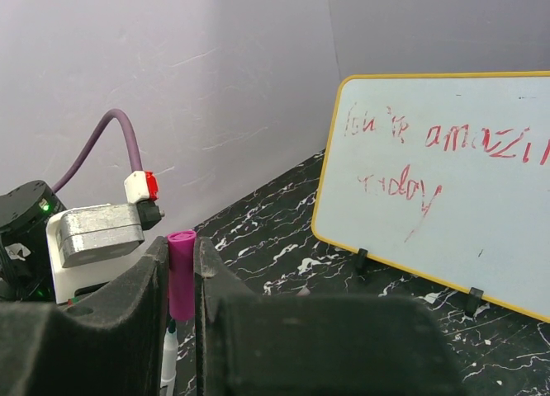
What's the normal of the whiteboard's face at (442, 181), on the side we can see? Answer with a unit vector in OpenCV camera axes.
[-0.61, 0.03, -0.80]
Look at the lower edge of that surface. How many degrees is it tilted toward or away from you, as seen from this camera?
0 deg
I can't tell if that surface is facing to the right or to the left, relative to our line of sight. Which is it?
to the left
